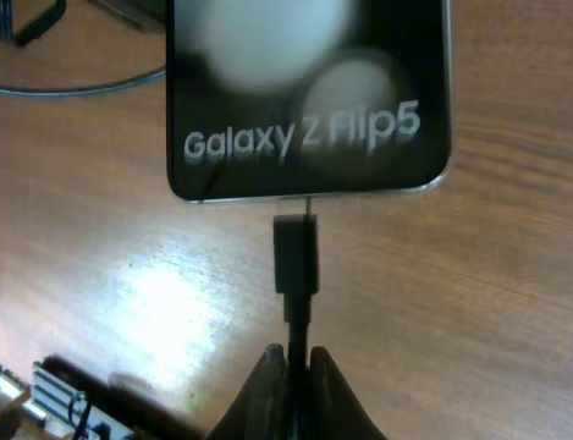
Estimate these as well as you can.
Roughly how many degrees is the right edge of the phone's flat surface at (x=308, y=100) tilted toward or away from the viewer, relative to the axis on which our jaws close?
22° toward the viewer
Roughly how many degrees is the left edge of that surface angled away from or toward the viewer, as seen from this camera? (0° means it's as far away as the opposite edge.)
22° away from the viewer
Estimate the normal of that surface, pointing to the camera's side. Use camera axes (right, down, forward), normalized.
(-0.41, 0.00, -0.91)
